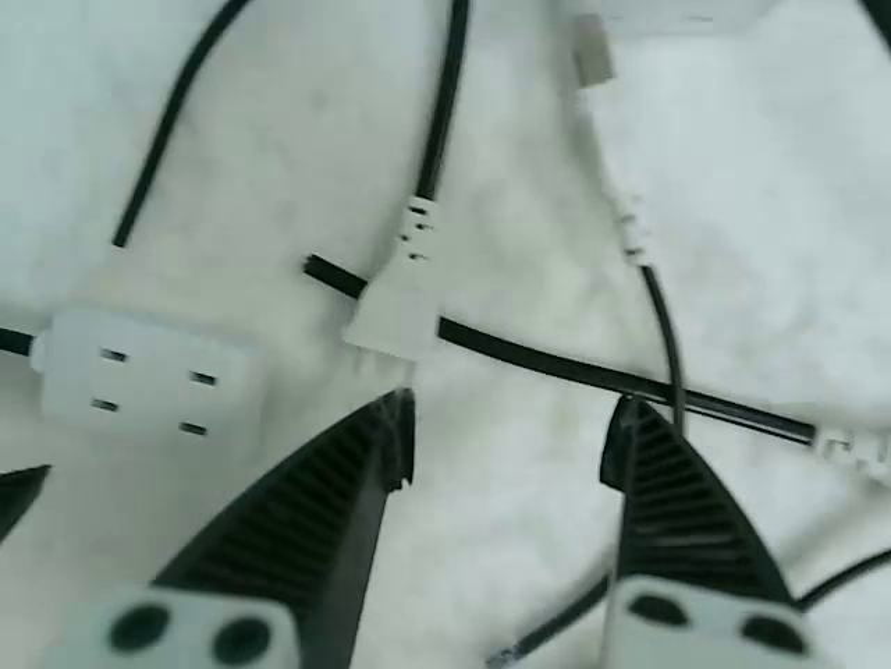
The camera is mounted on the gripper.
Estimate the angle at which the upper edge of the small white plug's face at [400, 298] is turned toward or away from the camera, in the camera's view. 0°
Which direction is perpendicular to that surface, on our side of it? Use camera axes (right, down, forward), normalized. x=0.01, y=0.06, z=-1.00
